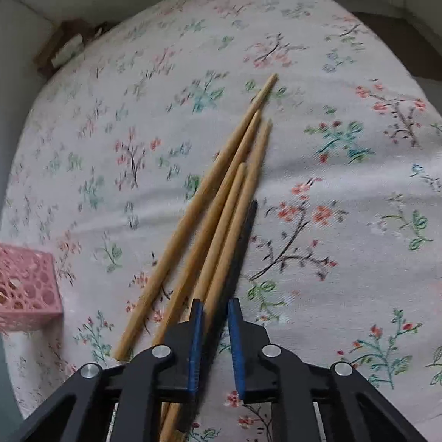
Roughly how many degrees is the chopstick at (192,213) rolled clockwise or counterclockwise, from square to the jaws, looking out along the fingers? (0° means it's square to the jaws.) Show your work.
Ends: upper (276,74); lower (119,360)
Axis, lower to upper (right, down, forward): (0.48, -0.88, 0.04)
Fingers: (-0.03, -0.13, 0.99)
Result: 29° clockwise.
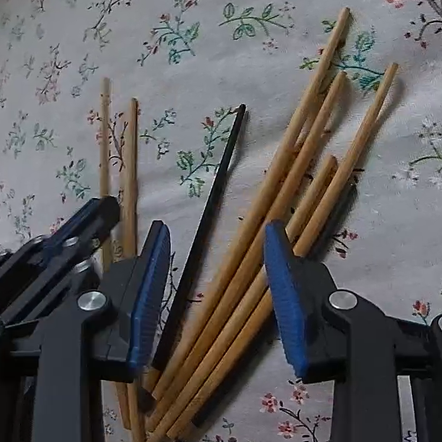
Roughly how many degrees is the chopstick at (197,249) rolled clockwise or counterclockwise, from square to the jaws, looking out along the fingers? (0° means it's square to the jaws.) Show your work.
Ends: upper (244,104); lower (150,391)
Axis, lower to upper (right, down, forward): (0.30, -0.93, -0.21)
Fingers: (-0.01, -0.45, 0.89)
Result: 18° clockwise.
